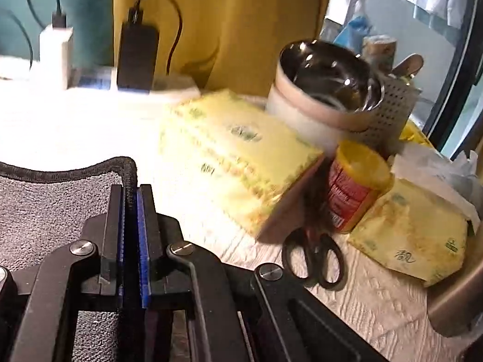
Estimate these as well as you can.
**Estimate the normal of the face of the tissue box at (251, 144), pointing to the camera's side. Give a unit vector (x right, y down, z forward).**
x=0.30, y=-0.68, z=-0.66

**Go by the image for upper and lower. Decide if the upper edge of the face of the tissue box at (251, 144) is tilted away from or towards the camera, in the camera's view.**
away from the camera

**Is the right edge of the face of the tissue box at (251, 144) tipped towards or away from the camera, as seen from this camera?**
away from the camera

